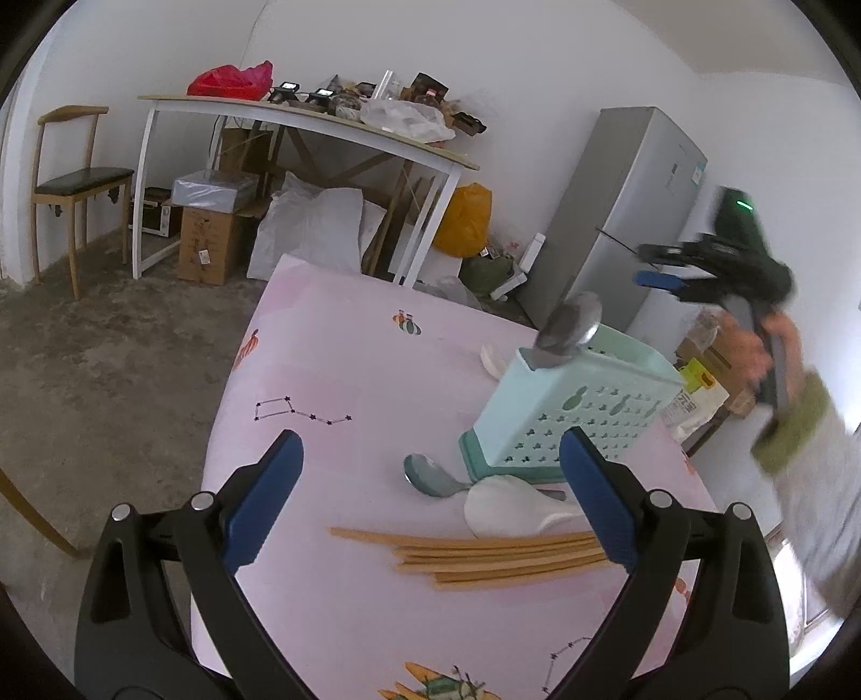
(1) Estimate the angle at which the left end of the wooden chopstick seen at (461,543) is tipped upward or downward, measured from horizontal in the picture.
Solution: Up by 1 degree.
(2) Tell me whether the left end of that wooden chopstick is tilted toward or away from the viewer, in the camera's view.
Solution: Toward.
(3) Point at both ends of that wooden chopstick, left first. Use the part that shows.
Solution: (328,531) and (594,534)
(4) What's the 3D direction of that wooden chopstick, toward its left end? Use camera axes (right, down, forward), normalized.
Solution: (-0.94, -0.23, -0.25)
